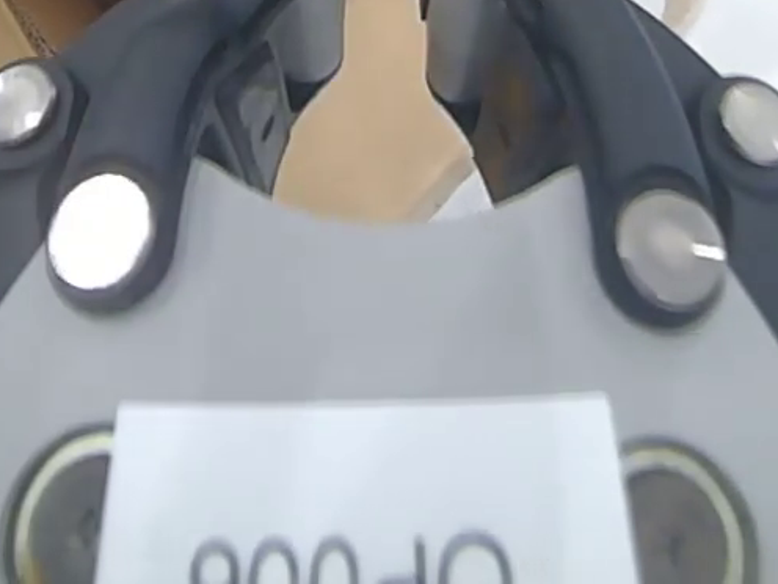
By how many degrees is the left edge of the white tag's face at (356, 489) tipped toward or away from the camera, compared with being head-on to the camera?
Away from the camera by 2 degrees.
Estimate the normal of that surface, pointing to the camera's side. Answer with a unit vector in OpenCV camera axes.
(0.00, -0.23, -0.97)
